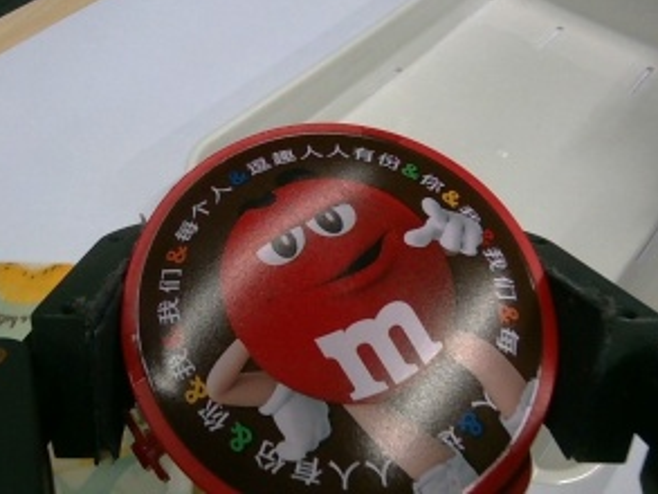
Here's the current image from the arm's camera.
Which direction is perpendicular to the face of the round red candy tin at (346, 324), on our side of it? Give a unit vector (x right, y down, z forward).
[0.14, -0.37, -0.92]
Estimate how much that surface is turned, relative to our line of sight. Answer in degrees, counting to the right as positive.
11
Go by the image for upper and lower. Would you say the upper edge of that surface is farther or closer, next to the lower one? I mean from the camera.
farther
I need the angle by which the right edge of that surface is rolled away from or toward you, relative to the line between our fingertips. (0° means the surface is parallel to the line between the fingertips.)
away by 3°
